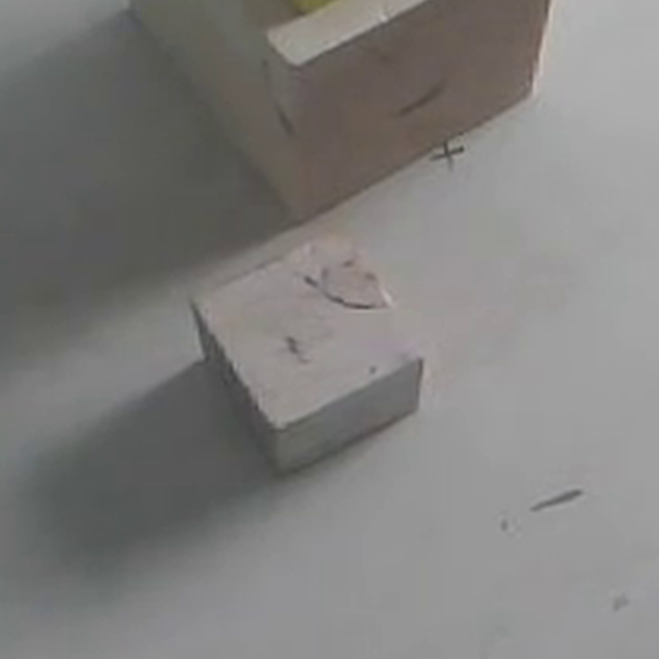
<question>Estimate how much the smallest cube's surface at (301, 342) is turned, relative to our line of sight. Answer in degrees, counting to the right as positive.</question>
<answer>-2</answer>
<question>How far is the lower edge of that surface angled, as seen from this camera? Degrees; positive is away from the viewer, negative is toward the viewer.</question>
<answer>-21</answer>
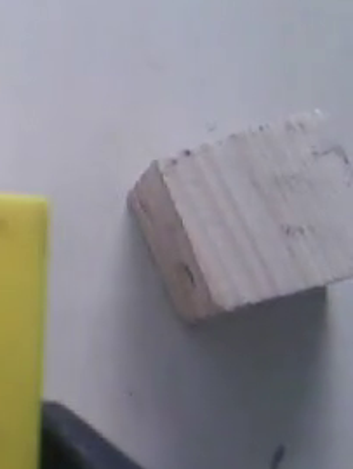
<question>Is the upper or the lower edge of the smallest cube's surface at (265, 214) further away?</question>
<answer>The upper edge</answer>
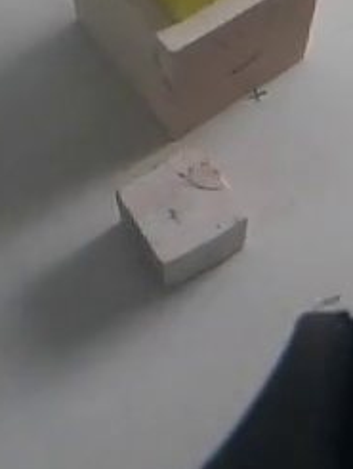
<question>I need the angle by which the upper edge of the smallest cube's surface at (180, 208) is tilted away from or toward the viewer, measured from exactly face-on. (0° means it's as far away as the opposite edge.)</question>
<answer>Away from the viewer by 20 degrees</answer>
